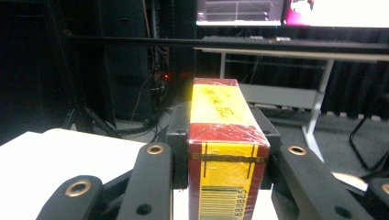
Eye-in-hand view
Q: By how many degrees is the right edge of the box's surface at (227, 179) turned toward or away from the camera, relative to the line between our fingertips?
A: 1° away from the camera
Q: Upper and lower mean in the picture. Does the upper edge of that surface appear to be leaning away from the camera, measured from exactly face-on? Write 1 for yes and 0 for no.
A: 0
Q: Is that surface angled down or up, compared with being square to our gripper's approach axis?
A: down
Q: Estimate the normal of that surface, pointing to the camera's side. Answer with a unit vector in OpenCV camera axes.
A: (0.03, 0.44, -0.90)
